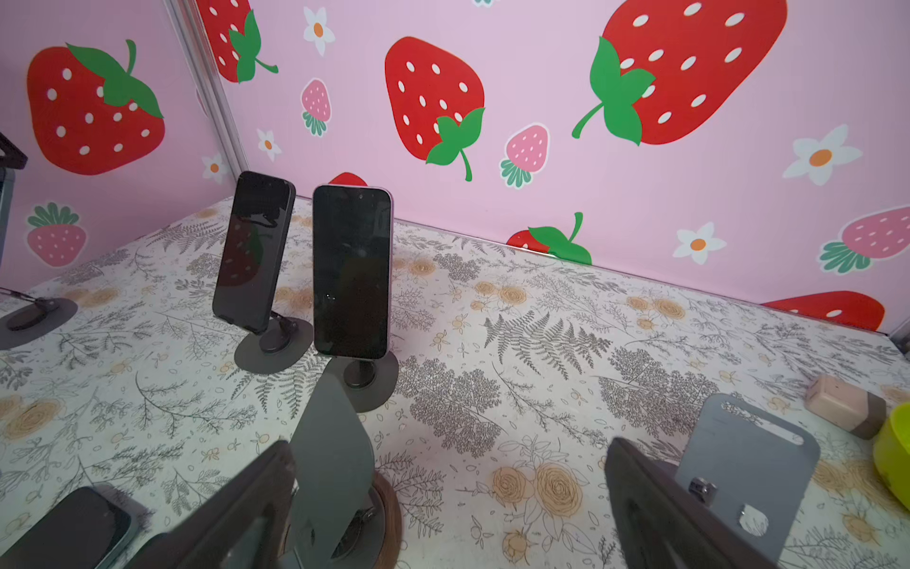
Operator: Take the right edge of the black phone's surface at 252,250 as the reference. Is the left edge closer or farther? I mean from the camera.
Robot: Farther.
